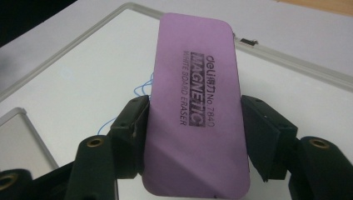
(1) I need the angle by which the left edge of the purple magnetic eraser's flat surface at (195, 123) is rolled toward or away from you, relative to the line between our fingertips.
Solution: 2 degrees away
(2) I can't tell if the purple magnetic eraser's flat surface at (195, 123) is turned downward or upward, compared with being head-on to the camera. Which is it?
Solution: up
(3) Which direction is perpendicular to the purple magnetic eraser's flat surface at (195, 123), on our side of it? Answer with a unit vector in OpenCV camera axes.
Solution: [-0.03, -0.35, -0.94]
